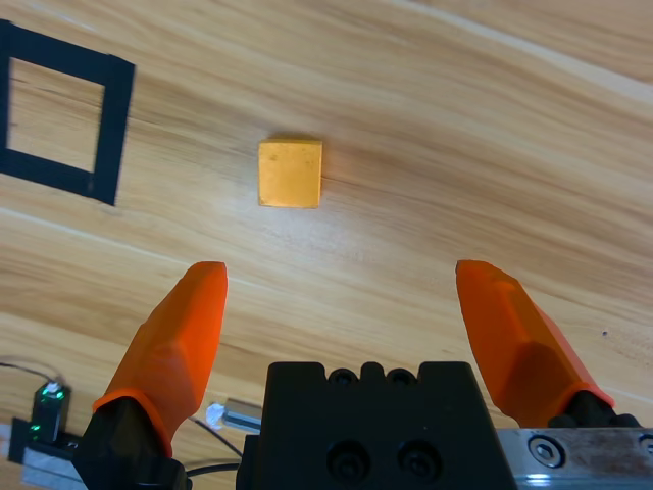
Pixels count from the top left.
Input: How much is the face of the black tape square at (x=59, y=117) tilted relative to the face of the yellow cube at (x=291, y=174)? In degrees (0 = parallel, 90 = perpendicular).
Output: 2 degrees
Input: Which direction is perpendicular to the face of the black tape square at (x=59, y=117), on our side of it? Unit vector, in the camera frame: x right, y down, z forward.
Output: (-0.03, 0.30, -0.95)
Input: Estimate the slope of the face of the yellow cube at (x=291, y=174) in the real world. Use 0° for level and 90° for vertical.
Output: 2 degrees
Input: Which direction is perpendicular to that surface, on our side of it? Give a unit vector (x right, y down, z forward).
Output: (-0.01, 0.29, -0.96)
